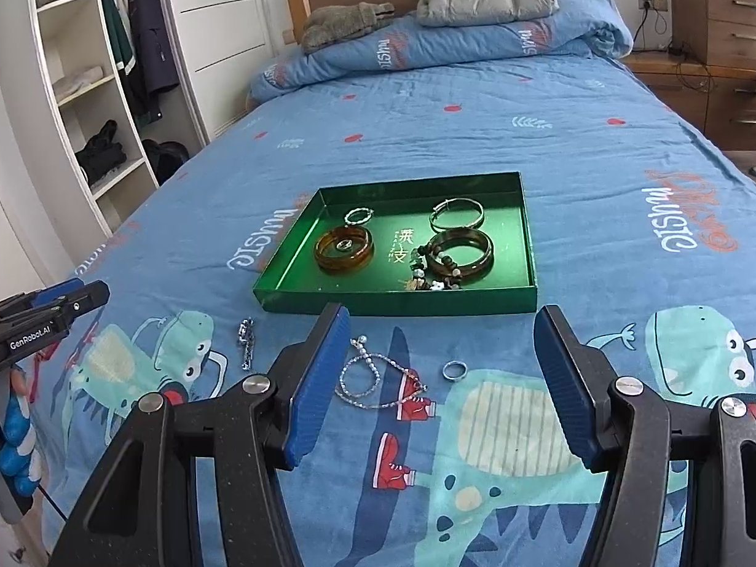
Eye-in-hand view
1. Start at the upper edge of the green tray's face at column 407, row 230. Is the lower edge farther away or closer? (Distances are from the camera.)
Closer.
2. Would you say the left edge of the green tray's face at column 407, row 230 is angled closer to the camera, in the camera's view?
No.
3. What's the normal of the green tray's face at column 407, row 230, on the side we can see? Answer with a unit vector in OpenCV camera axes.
(-0.24, -0.70, -0.67)
